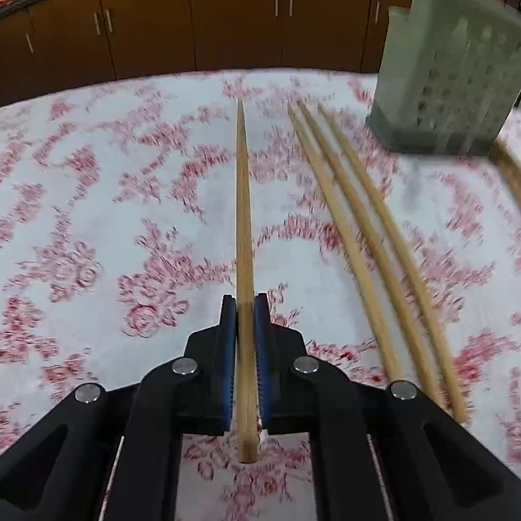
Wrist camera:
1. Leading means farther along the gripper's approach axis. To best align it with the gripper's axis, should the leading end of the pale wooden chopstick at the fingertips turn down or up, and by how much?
turn it down by 31°
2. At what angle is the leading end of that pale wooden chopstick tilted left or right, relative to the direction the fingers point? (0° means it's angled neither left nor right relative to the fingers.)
left by 1°
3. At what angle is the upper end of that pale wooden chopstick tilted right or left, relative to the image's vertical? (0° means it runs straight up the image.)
left by 1°
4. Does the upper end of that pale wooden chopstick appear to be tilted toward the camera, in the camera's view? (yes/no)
no
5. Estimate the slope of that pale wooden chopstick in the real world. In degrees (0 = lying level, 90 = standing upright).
4°
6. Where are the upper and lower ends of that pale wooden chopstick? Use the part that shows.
[242, 99] and [248, 463]
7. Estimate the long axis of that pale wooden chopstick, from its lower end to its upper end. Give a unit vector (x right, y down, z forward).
x=-0.05, y=-0.80, z=0.60
